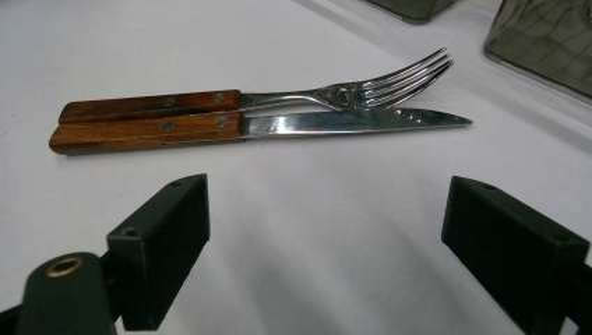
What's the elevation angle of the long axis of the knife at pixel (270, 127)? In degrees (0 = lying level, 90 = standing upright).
3°
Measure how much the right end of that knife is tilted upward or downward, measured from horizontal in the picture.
3° up
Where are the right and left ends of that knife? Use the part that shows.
(471, 116) and (48, 139)
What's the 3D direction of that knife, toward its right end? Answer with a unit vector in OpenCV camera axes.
[1.00, -0.05, -0.02]
